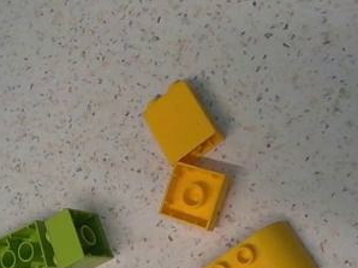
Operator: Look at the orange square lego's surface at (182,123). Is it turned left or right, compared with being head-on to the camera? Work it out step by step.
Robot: Normal (right, down, forward): x=-0.41, y=-0.26, z=-0.88
Result: Left
